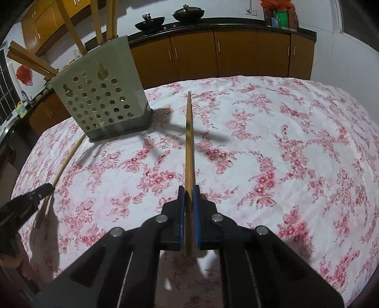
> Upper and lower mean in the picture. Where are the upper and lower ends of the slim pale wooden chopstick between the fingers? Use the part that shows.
x=189, y=91 and x=189, y=256
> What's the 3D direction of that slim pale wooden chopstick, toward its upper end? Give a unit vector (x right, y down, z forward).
x=0.00, y=-0.76, z=0.65
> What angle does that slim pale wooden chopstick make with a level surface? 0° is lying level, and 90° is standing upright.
0 deg
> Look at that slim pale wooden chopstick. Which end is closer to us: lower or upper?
the lower end
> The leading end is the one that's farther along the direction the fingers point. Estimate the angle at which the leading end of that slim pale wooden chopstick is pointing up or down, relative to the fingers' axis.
up by 35 deg
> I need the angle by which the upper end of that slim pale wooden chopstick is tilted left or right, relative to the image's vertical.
0 deg
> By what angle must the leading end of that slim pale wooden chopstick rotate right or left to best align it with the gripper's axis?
0 deg
